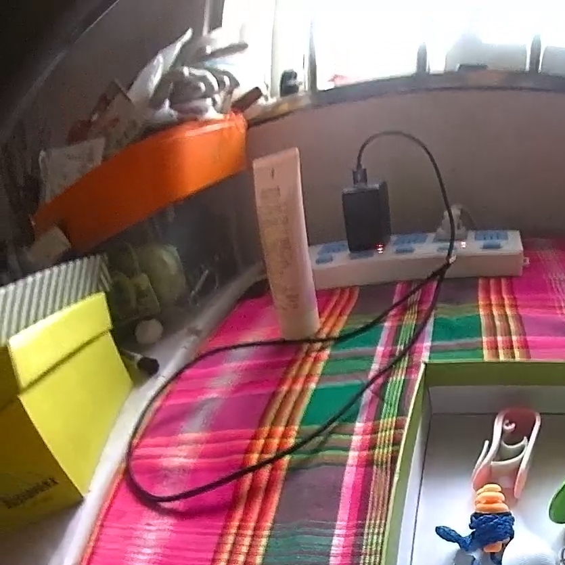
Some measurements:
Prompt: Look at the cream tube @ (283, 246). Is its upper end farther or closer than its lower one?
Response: Closer

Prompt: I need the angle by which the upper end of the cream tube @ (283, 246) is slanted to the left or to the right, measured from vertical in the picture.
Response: Left by 8 deg

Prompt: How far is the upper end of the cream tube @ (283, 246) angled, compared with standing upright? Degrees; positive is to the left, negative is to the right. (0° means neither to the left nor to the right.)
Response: -2

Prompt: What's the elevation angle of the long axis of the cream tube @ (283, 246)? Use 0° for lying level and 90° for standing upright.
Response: 84 deg

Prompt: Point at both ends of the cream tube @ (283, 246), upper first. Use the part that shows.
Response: (273, 151) and (301, 340)

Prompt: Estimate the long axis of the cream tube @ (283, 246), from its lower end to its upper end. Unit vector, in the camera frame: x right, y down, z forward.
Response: [-0.24, -0.94, -0.23]

